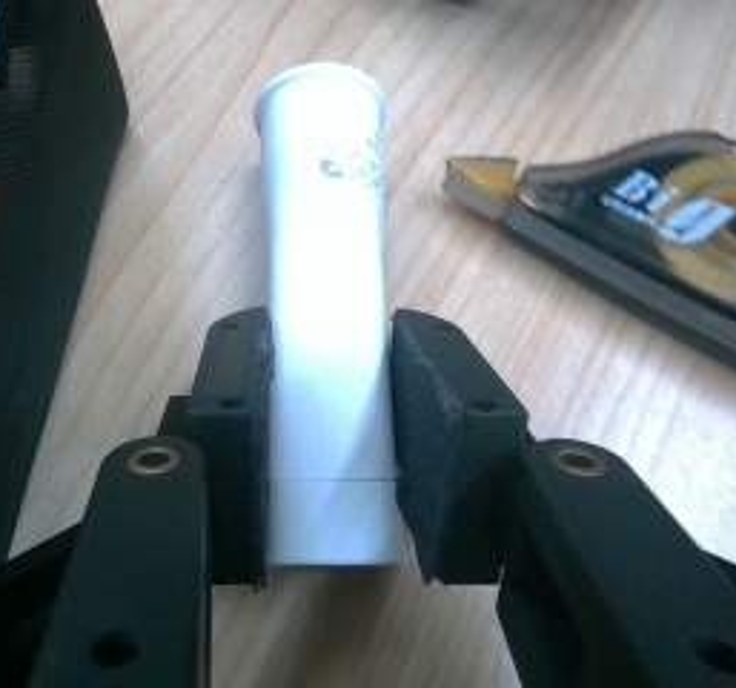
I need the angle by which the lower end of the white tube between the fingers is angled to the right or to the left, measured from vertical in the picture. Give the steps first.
Ends: lower (x=337, y=563); upper (x=323, y=64)
Result: right by 2 degrees

